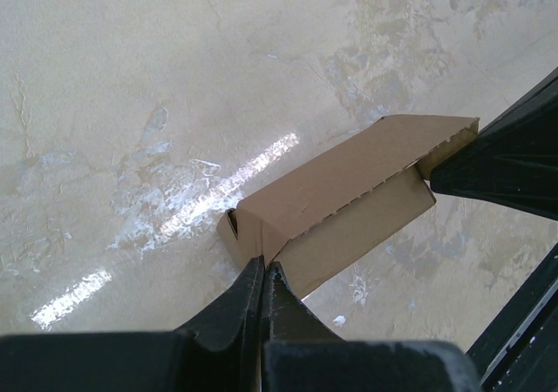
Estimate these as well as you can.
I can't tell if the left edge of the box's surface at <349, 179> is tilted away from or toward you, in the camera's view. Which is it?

Away

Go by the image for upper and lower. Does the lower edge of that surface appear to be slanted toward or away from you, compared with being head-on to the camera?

Toward

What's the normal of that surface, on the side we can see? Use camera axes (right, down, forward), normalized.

x=-0.34, y=-0.84, z=-0.42

